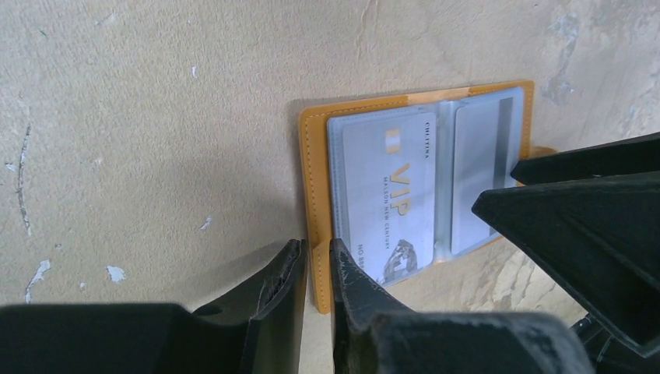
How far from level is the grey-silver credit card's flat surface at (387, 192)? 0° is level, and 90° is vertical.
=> 2°.
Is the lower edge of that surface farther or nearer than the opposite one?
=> Farther.
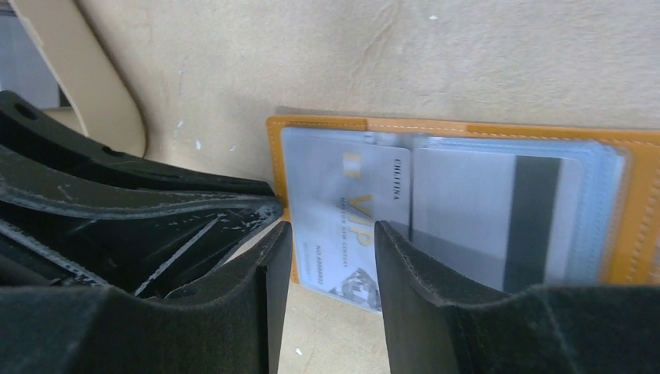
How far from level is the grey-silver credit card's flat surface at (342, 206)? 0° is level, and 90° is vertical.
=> 3°.
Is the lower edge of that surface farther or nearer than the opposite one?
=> Farther.
